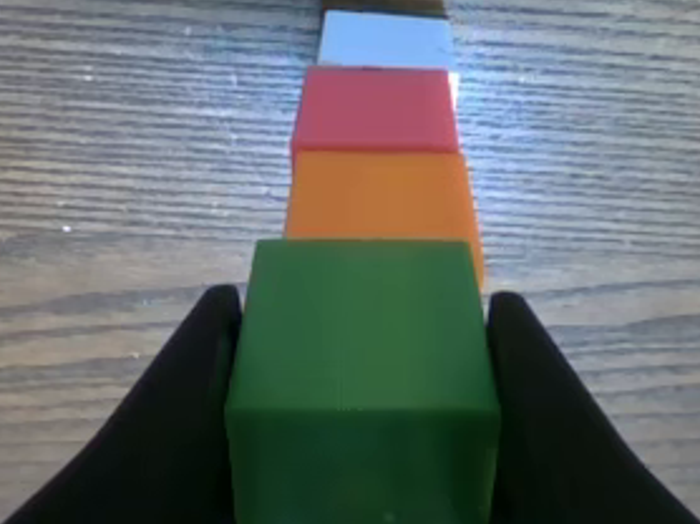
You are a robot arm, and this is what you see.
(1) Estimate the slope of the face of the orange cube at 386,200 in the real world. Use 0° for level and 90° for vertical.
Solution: 83 degrees.
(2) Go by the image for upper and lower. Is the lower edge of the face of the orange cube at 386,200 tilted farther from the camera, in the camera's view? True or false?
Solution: False.
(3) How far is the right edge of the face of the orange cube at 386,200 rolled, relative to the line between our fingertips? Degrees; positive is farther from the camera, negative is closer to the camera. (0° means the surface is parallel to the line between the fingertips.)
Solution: -1
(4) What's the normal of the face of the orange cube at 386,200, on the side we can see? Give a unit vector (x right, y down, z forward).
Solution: (-0.01, -0.71, -0.70)
